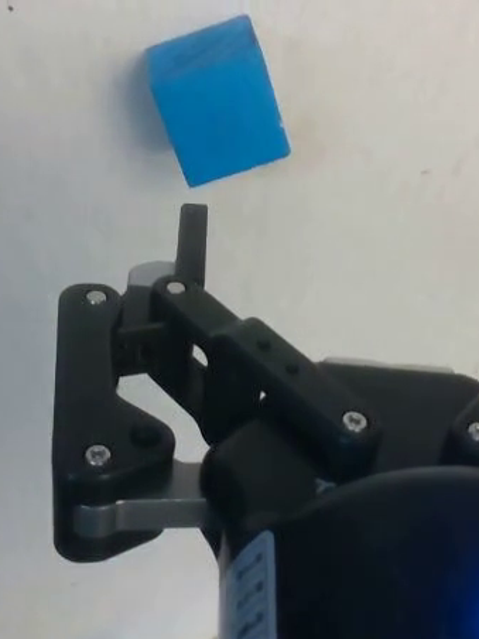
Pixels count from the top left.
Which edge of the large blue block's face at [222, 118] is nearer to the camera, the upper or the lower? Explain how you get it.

Normal (right, down, forward): [0.05, 0.55, -0.83]
Result: upper

